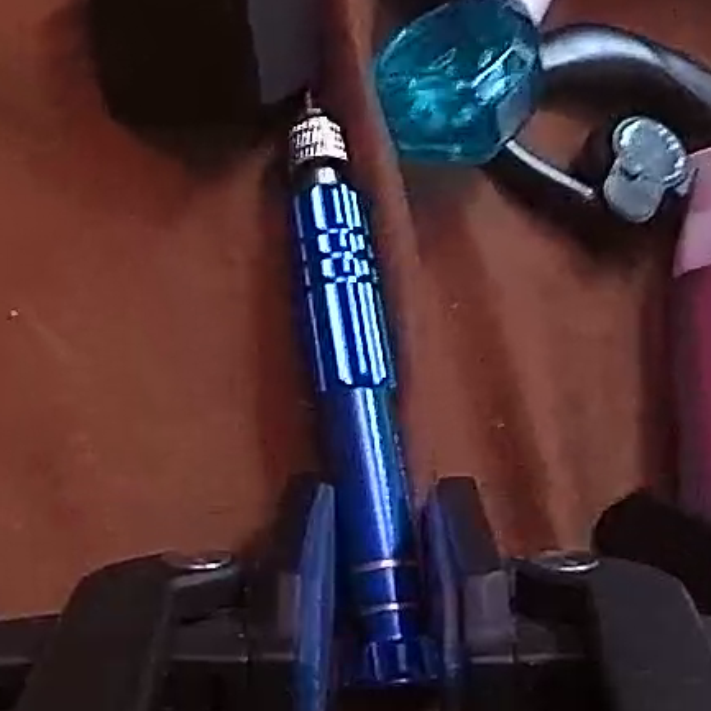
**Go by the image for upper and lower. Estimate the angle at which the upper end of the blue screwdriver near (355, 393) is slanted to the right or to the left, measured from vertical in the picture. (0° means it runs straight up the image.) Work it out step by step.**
Ends: upper (316, 99); lower (396, 686)
Result: 8 degrees to the left

